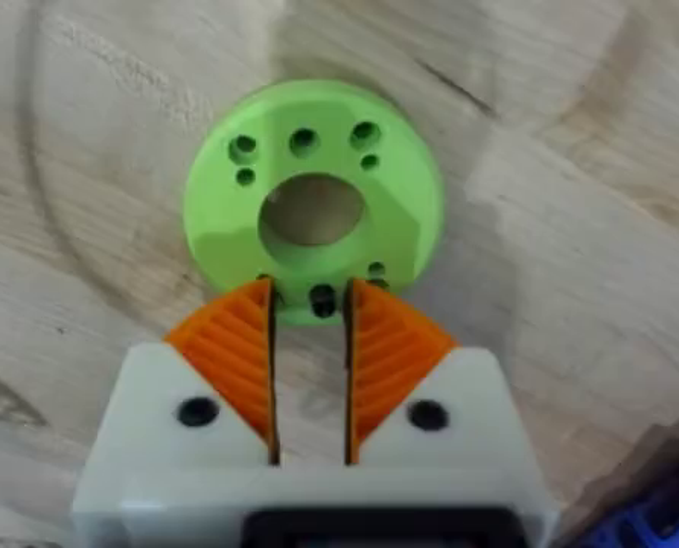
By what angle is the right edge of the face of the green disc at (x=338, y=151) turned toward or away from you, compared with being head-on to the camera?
4° away from me
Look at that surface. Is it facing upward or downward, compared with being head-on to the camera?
Downward
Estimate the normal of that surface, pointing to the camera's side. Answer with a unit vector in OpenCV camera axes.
x=0.06, y=0.52, z=-0.85
